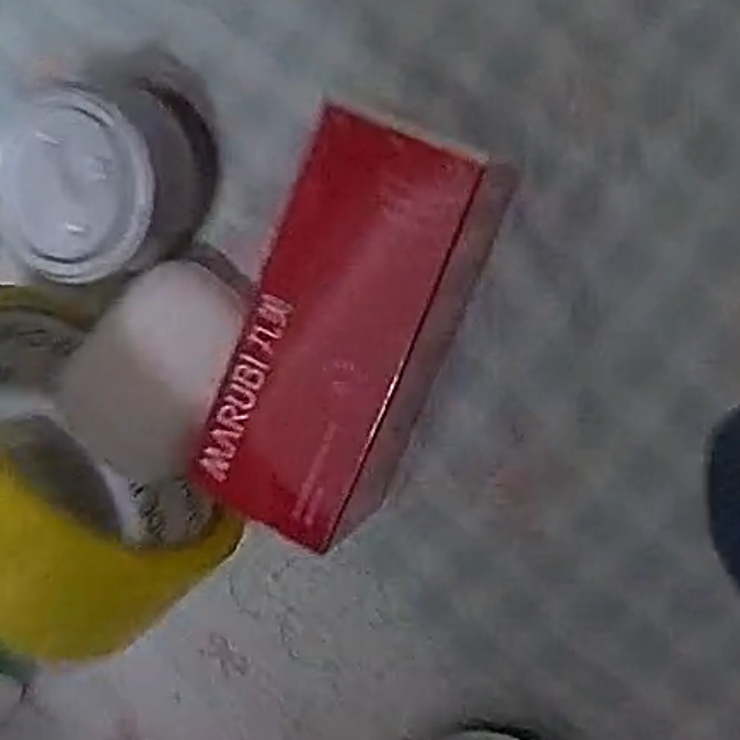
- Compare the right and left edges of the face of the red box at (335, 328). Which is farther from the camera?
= The left edge.
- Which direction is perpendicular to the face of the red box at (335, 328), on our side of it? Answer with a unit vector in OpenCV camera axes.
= (-0.27, 0.12, -0.96)
